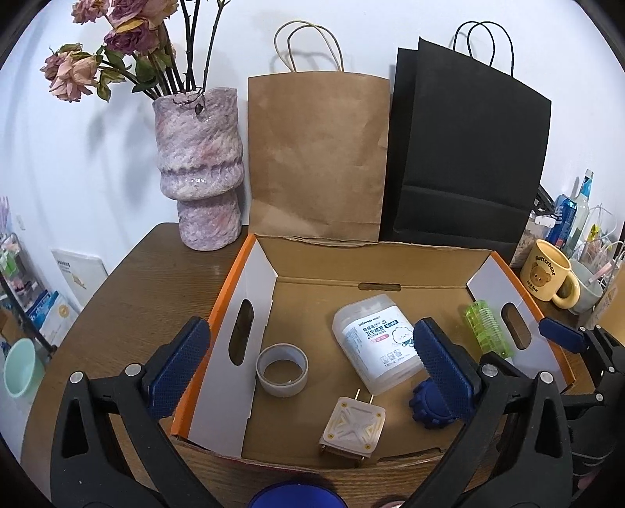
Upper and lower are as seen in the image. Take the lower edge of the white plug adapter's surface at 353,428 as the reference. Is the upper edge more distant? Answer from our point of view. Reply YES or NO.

YES

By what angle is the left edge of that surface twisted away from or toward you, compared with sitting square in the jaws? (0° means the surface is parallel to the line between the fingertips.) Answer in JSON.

{"direction": "toward", "degrees": 2}

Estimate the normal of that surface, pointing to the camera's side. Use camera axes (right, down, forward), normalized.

[0.05, -0.81, -0.58]

